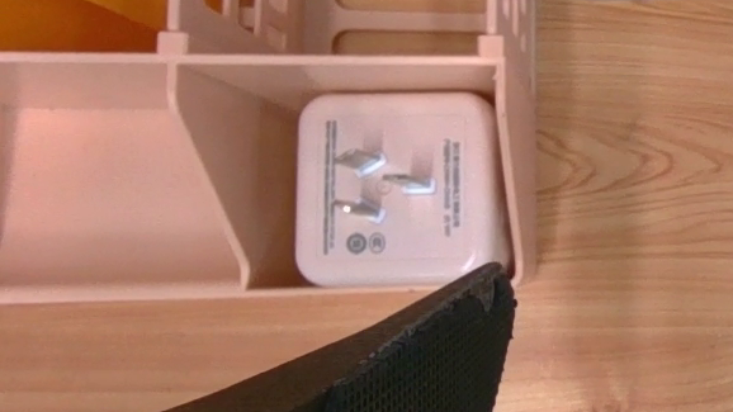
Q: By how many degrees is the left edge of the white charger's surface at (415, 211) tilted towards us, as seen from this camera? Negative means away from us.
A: -16
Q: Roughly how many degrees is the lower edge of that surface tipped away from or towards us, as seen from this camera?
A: towards by 2 degrees
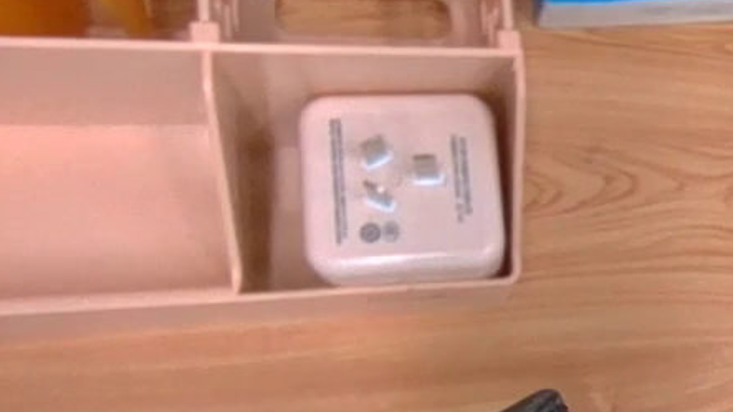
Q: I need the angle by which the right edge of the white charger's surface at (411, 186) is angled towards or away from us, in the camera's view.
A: towards by 3 degrees
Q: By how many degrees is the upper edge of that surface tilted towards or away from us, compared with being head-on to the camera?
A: away by 14 degrees
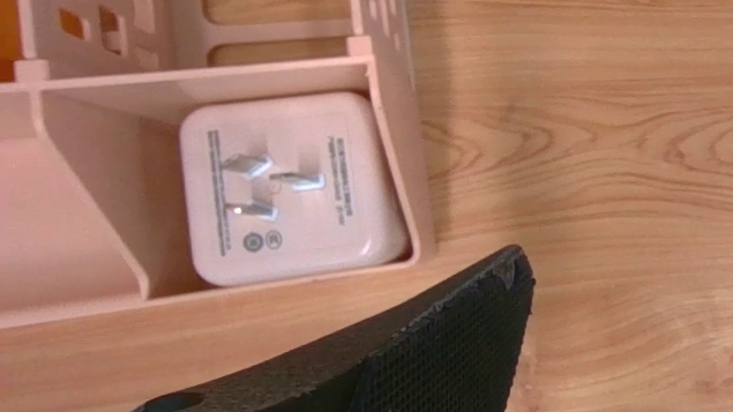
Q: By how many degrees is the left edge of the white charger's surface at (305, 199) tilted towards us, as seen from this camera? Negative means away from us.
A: -18
